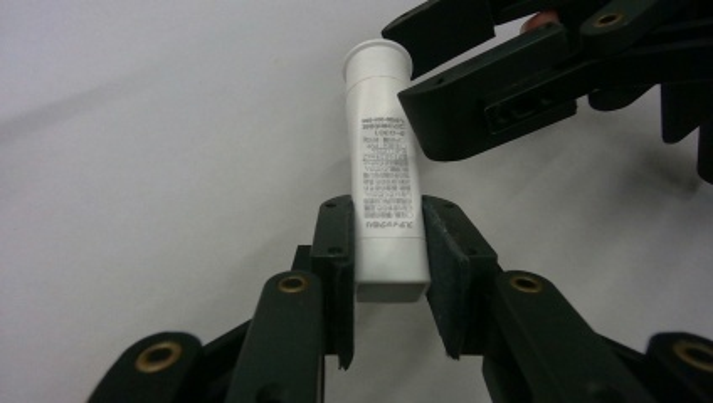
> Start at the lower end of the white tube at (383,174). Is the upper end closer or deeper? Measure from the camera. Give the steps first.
Ends: upper (366,40); lower (399,302)
Axis, lower to upper (right, down, forward): x=-0.07, y=-0.86, z=0.51
Result: Deeper.
